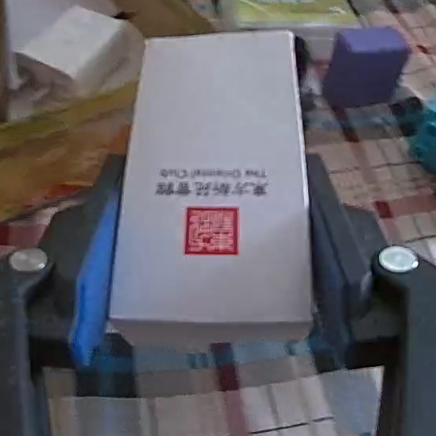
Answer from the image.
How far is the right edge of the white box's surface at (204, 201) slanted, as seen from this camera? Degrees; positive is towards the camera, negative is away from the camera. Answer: 4
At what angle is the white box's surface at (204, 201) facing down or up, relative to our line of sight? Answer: up by 22 degrees
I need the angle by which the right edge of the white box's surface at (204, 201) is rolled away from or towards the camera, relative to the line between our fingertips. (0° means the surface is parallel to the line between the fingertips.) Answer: towards by 3 degrees
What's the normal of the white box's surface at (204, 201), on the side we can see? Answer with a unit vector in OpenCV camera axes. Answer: x=-0.03, y=-0.33, z=-0.94
